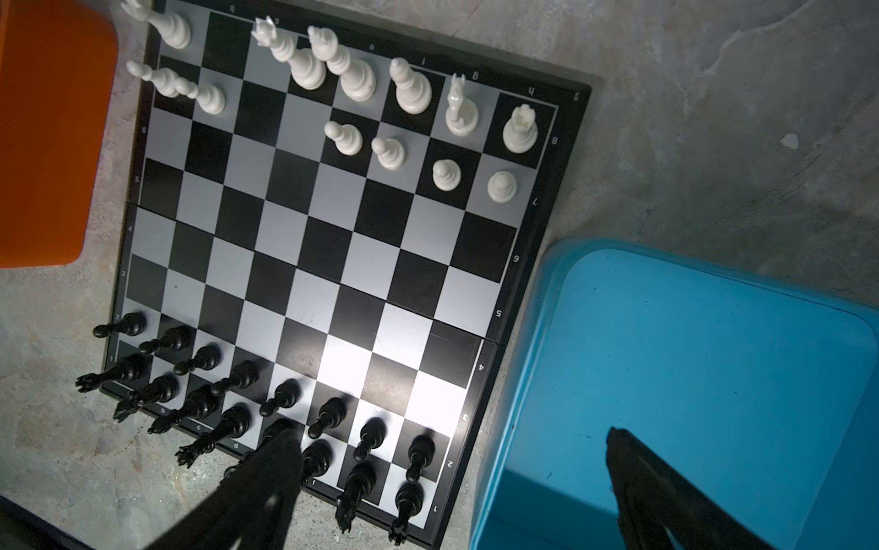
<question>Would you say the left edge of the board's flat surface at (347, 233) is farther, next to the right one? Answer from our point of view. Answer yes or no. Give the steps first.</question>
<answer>Normal (right, down, forward): [-0.20, 0.11, -0.97]
Result: yes</answer>
